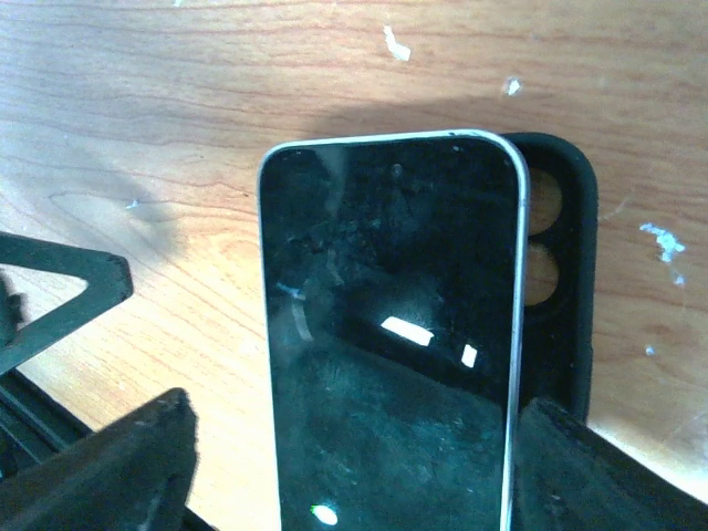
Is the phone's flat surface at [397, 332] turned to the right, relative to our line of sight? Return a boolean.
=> false
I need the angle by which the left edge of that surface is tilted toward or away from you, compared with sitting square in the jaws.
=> 29 deg away from me
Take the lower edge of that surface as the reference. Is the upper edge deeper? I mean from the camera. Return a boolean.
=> false
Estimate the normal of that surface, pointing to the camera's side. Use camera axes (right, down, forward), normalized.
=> [-0.51, 0.17, -0.85]
